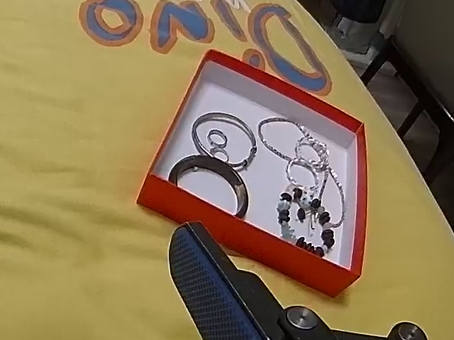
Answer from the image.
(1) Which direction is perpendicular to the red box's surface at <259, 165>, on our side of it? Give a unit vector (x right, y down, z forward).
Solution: x=0.39, y=-0.63, z=-0.67
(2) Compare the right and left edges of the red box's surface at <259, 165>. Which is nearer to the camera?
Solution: Left.
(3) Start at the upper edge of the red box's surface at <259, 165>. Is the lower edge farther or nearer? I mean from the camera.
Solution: Nearer.
